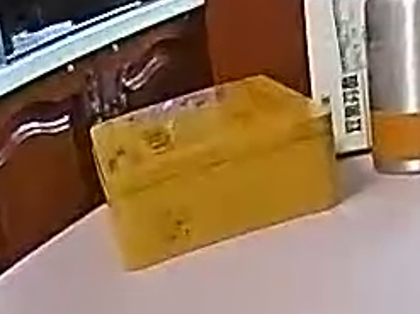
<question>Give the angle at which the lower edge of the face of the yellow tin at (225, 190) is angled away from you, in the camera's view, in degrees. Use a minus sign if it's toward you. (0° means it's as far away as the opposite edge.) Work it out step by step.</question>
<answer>Normal (right, down, forward): (0.12, 0.08, -0.99)
Result: 7</answer>
